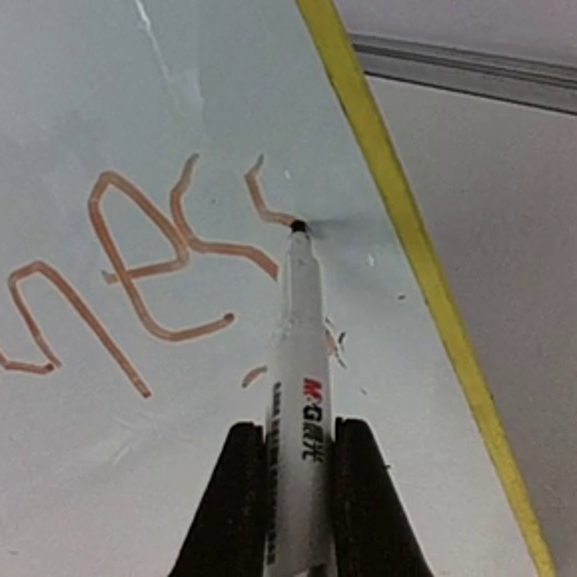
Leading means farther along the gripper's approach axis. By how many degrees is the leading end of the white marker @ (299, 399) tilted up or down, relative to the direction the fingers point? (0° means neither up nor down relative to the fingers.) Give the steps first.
Ends: upper (302, 222); lower (296, 576)
Axis, lower to upper (right, down, forward): [0.03, -0.59, 0.80]
Fingers: [0.02, -0.67, 0.74]
Result: 6° down

